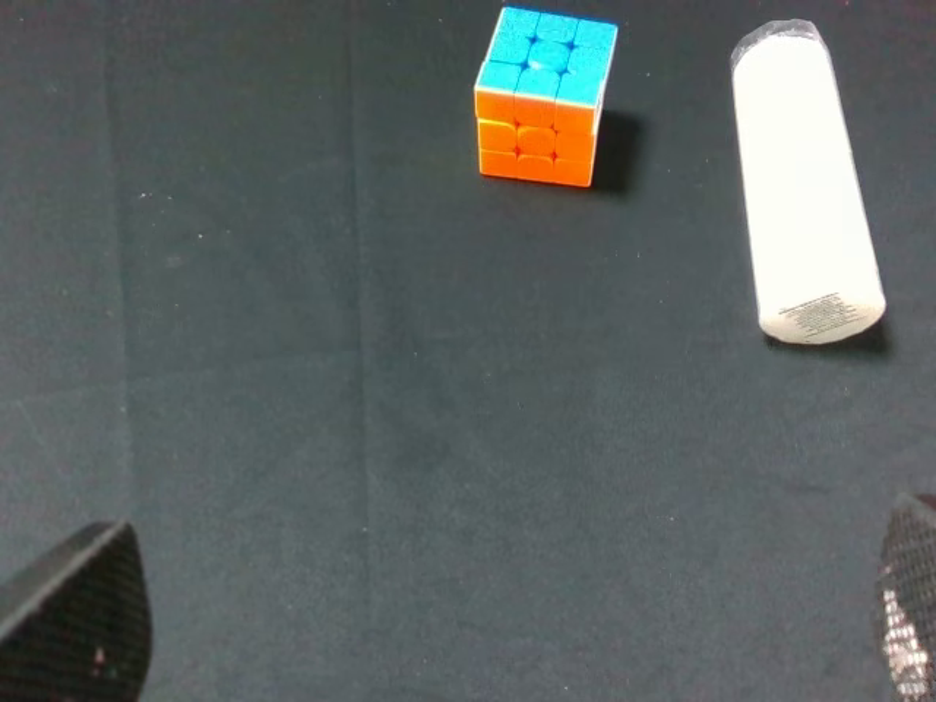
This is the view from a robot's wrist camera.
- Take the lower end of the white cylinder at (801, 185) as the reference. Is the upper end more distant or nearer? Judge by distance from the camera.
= More distant.
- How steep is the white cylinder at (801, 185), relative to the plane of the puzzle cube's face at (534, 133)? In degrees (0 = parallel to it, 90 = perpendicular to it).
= 81°.
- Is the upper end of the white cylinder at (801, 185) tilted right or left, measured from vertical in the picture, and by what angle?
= 10° left.
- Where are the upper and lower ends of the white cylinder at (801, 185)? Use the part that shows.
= (771, 22) and (830, 342)
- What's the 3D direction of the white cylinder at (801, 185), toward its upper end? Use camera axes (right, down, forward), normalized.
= (0.03, -0.88, 0.47)
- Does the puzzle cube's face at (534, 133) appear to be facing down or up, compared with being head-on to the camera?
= Down.
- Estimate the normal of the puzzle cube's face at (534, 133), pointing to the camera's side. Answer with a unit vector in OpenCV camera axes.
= (-0.18, 0.88, -0.45)
